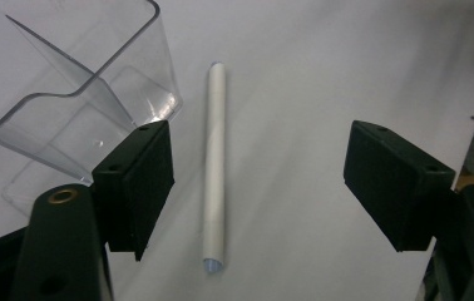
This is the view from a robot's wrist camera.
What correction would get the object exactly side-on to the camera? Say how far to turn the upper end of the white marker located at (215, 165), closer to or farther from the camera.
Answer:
Turn it 18° closer to the camera
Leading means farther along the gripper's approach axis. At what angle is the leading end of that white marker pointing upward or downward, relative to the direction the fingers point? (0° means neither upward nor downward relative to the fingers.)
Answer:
54° up
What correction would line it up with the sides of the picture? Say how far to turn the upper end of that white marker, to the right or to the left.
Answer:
Turn it 1° left
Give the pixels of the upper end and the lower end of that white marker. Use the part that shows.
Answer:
(217, 62) and (212, 272)
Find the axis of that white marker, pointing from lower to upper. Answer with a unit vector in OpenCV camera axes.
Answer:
[-0.01, -0.95, 0.32]
